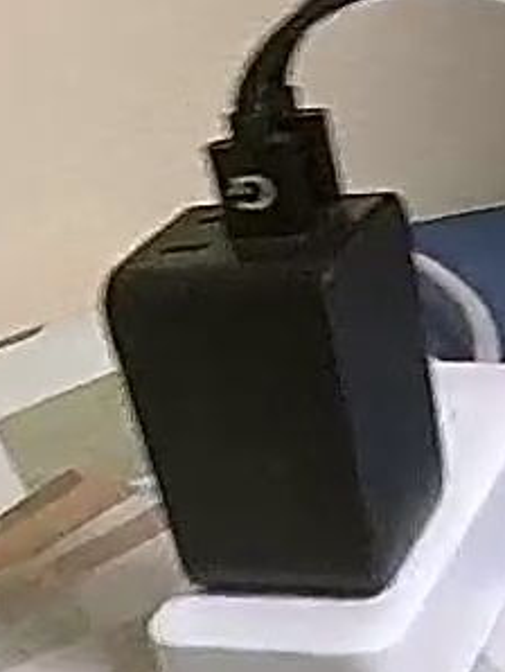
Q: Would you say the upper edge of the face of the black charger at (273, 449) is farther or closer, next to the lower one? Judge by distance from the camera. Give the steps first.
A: Normal (right, down, forward): (-0.31, 0.43, -0.85)
Result: closer
